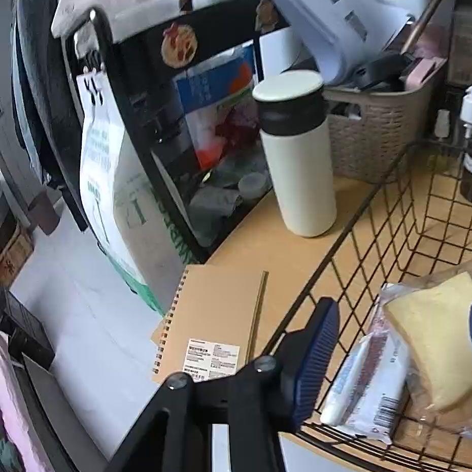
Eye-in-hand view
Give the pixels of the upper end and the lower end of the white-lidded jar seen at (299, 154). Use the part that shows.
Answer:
(289, 71) and (312, 236)
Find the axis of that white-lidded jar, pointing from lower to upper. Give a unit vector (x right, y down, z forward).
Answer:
x=-0.30, y=-0.66, z=-0.68
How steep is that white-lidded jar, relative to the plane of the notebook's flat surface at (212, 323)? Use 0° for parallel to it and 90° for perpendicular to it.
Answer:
90°
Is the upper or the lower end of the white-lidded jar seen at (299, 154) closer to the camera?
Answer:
the upper end
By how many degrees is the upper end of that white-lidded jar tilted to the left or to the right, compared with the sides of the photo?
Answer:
to the left by 8°
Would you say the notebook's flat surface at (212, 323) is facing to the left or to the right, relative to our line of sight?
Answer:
to the left
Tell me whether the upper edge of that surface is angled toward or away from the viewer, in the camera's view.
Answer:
away from the viewer
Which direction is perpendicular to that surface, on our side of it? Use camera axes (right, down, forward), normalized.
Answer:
x=-0.31, y=-0.66, z=-0.68
